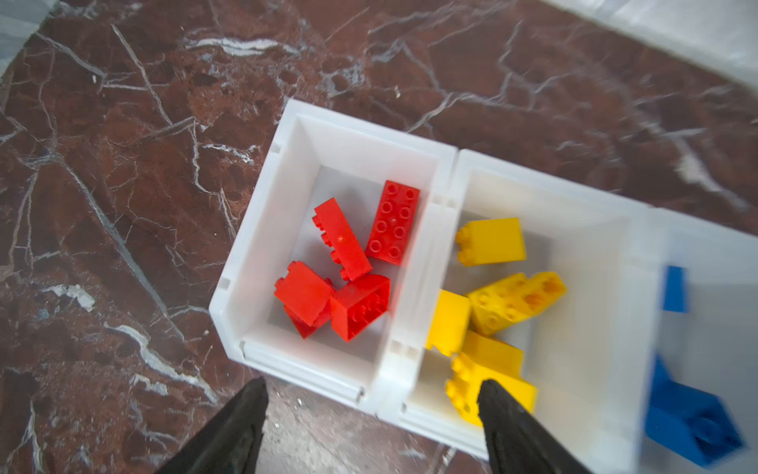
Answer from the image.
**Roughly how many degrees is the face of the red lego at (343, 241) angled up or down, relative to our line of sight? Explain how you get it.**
Normal (right, down, forward): x=-0.03, y=-0.16, z=-0.99
Result: Up by 9°.

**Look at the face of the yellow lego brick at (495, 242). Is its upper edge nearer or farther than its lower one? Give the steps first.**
Normal (right, down, forward): x=-0.02, y=-0.16, z=-0.99
Result: Farther.

